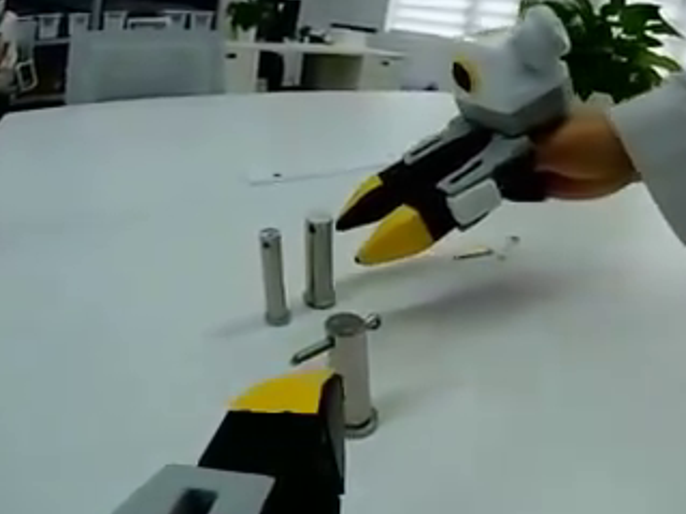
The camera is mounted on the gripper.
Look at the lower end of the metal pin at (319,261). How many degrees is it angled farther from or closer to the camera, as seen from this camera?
farther by 29°

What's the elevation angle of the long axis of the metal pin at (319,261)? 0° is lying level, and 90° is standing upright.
89°

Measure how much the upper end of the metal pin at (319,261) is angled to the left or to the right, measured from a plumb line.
right by 1°

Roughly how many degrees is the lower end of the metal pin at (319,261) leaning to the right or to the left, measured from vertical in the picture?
0°

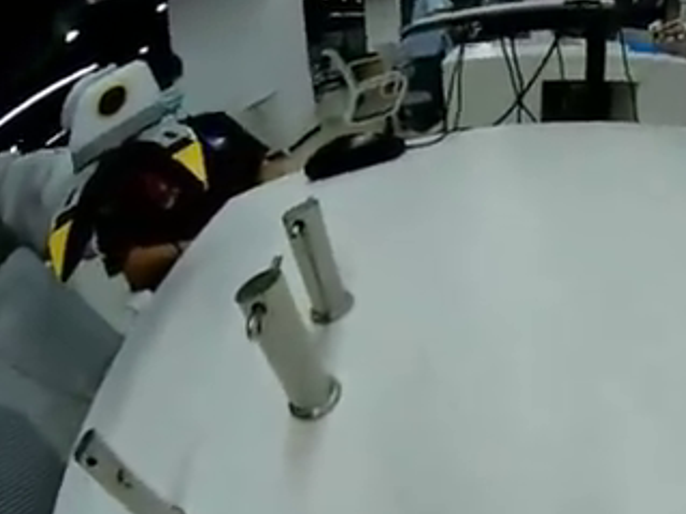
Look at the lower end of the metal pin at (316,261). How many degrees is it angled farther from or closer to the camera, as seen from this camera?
farther by 28°

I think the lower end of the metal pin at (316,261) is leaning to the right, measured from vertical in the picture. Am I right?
yes

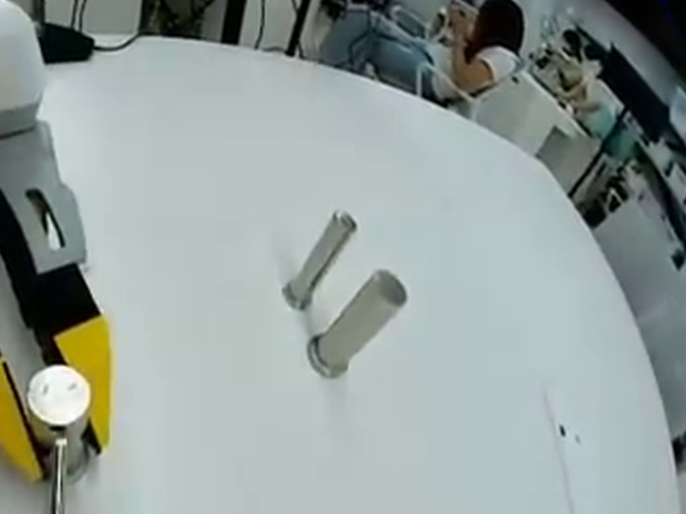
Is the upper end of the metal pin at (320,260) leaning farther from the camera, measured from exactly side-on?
no

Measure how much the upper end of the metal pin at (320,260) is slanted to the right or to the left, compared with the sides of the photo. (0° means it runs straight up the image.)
right by 34°

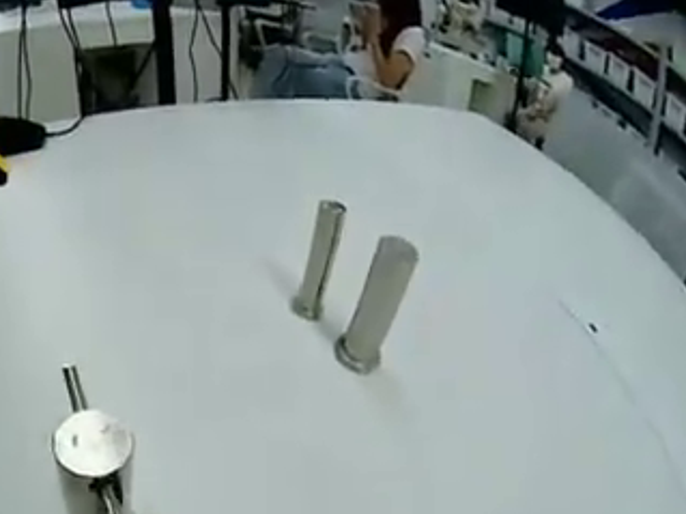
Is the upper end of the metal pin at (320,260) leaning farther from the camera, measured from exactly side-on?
no

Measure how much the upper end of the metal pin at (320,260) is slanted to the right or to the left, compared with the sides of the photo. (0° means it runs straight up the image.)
right by 14°

